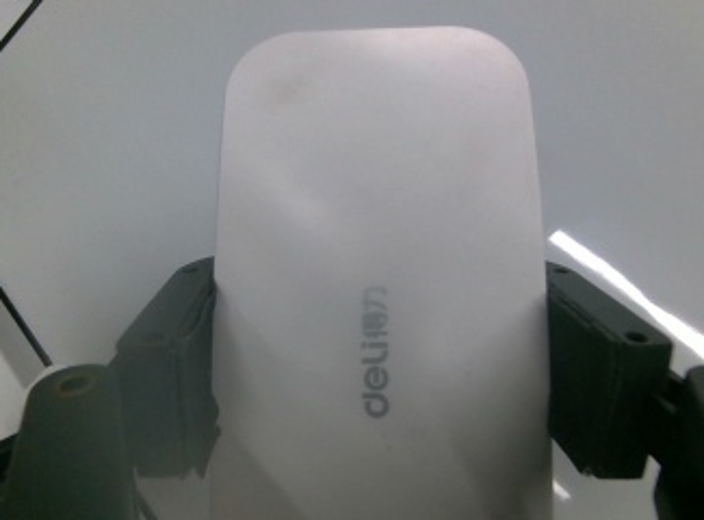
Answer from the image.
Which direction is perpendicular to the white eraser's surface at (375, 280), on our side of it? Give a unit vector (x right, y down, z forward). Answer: [-0.02, -0.17, -0.98]
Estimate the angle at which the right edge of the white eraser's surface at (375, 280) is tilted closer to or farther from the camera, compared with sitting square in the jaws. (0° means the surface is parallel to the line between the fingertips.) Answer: Closer to the camera by 4°
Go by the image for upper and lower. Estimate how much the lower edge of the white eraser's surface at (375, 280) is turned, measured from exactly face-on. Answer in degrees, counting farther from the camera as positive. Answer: -8
